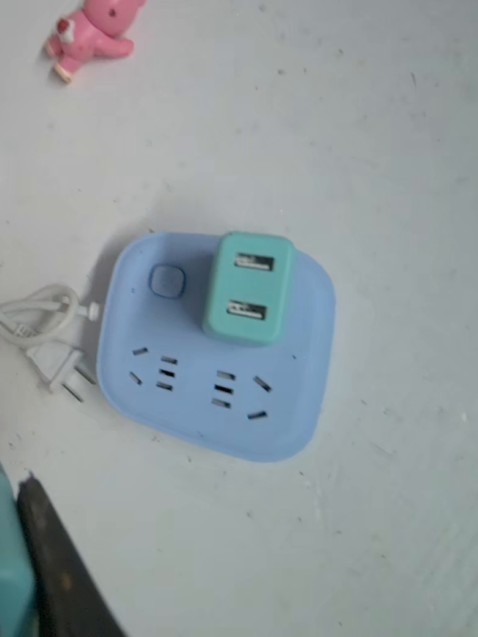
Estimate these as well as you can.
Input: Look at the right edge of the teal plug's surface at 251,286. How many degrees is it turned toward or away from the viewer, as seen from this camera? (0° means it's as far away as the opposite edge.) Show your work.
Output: Normal (right, down, forward): [0.09, -0.05, -0.99]
Result: 6° away
